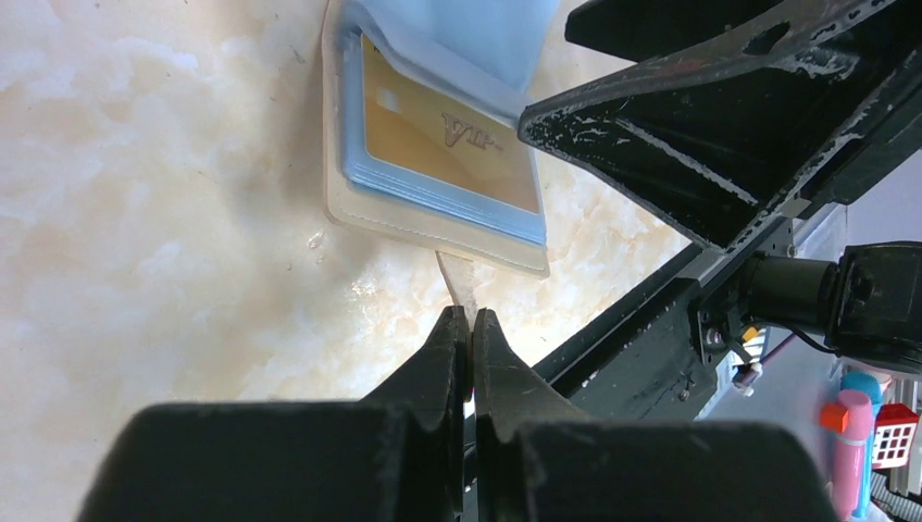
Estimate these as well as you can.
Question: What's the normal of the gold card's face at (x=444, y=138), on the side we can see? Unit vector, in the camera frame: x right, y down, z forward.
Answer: [0.63, -0.32, -0.71]

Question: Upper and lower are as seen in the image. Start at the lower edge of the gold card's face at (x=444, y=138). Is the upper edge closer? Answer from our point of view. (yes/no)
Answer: no

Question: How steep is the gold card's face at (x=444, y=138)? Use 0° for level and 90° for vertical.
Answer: 26°

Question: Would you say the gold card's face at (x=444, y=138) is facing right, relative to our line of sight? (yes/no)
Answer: yes

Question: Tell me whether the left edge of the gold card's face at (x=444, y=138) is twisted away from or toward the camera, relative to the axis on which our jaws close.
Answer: toward the camera

